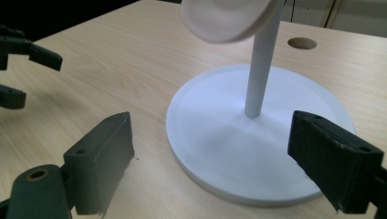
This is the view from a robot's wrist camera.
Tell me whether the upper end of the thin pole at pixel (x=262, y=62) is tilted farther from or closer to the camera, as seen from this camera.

closer

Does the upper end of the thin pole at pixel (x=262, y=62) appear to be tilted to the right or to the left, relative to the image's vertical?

right

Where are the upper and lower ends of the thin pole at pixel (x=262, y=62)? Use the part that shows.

(x=276, y=0) and (x=249, y=117)

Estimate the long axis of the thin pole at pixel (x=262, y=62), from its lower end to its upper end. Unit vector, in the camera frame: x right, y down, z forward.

x=-0.04, y=-0.72, z=-0.69

